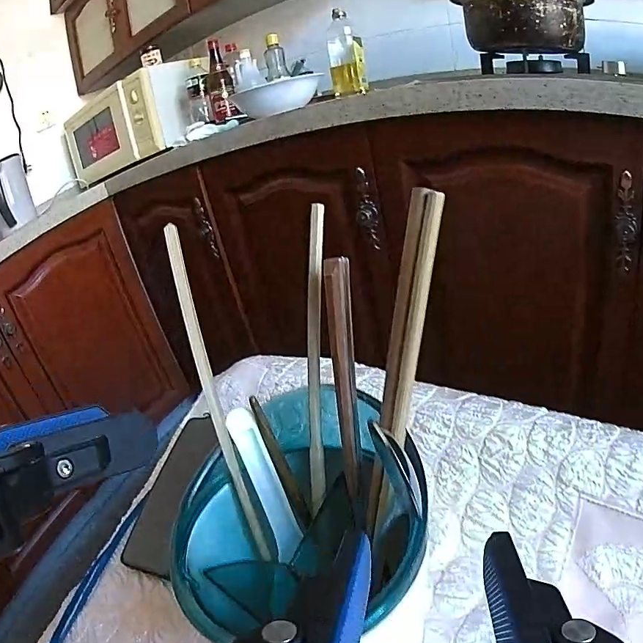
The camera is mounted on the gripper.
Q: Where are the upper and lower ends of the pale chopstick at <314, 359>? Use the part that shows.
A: <317, 203> and <319, 515>
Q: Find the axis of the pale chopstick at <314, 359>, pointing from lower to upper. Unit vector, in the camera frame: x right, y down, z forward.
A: x=0.00, y=-1.00, z=-0.06
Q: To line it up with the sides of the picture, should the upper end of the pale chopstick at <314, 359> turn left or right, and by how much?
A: 0 degrees
